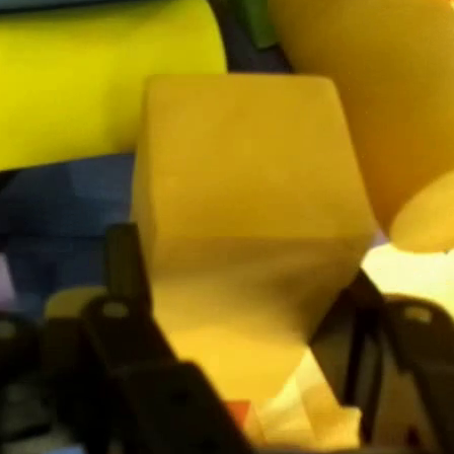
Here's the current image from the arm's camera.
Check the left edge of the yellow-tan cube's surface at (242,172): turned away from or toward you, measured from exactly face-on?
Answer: Toward me.
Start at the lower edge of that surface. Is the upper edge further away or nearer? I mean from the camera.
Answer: Further away.
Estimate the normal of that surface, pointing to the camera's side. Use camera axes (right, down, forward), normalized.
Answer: x=0.16, y=-0.53, z=-0.83
